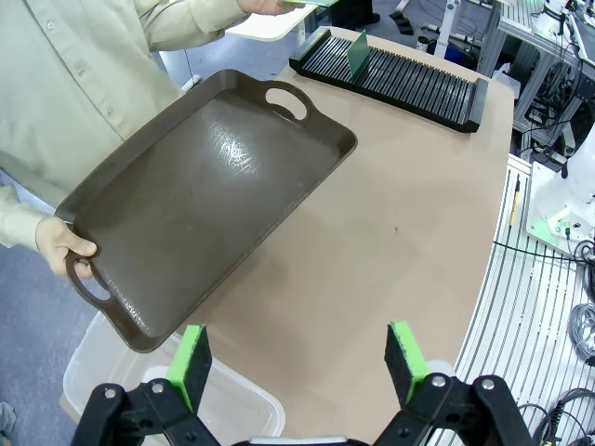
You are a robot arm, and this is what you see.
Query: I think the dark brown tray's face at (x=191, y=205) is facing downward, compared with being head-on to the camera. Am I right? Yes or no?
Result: no
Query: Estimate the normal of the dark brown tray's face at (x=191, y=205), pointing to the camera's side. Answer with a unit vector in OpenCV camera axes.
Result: [-0.02, -0.45, -0.89]
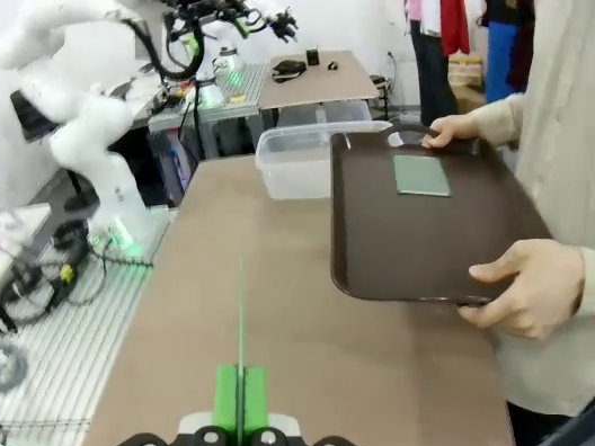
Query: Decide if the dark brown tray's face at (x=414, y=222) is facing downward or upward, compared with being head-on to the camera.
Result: up
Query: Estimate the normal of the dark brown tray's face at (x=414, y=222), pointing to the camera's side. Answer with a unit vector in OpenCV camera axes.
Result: [-0.07, -0.80, -0.60]
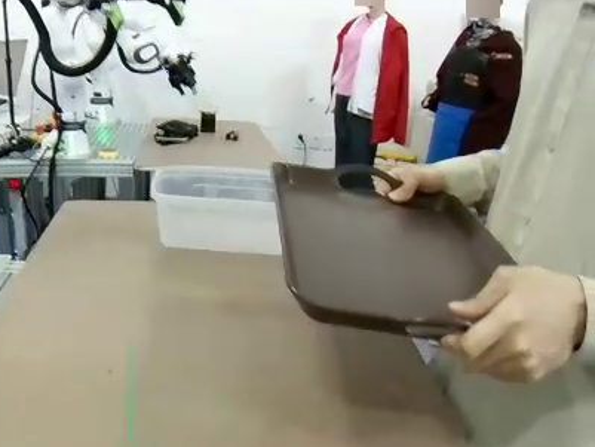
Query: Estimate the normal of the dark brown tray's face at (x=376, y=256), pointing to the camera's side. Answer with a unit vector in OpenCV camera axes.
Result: [0.16, -0.91, -0.39]
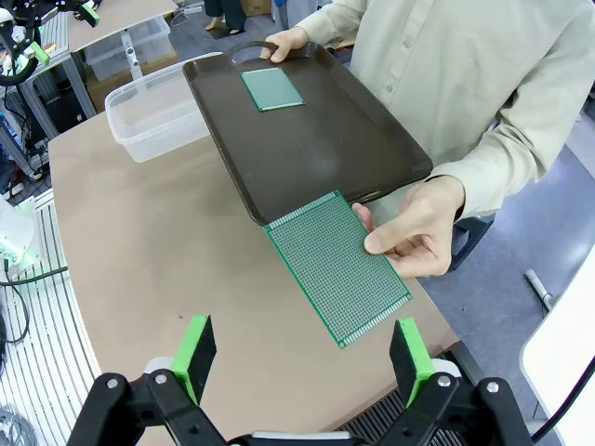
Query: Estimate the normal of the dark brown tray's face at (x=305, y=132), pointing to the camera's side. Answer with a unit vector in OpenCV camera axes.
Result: [0.13, -0.52, -0.84]
